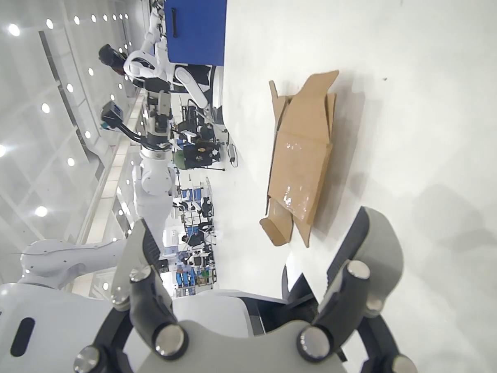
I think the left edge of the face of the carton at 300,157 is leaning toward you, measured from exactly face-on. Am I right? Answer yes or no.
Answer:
no
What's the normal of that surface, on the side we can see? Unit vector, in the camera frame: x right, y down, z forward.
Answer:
[-0.89, 0.07, -0.46]
